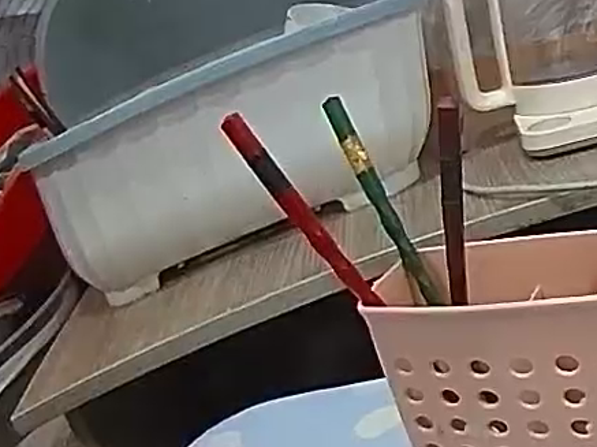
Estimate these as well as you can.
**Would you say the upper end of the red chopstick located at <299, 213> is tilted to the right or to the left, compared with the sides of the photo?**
left

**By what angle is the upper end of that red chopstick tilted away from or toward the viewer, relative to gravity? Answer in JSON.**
{"direction": "away", "degrees": 7}

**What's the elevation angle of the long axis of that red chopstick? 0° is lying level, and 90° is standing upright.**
68 degrees

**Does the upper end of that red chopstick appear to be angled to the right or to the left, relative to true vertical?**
left

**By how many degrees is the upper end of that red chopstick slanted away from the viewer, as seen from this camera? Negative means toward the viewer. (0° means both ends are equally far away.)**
-6

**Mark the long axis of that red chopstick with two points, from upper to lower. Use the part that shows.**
<226, 115> and <377, 309>

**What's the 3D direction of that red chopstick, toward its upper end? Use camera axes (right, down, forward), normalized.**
(-0.65, -0.75, -0.11)

